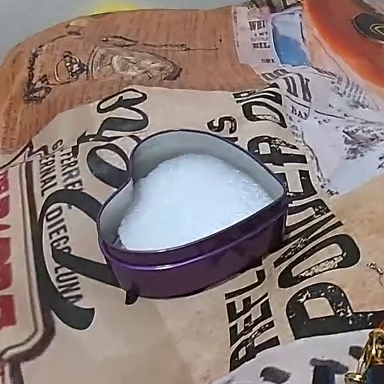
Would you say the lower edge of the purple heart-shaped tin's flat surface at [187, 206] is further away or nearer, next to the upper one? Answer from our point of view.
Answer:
Nearer
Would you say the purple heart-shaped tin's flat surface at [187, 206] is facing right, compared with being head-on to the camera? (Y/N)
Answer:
N
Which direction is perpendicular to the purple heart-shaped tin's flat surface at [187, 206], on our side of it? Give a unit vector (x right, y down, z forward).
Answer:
[-0.16, -0.75, -0.64]
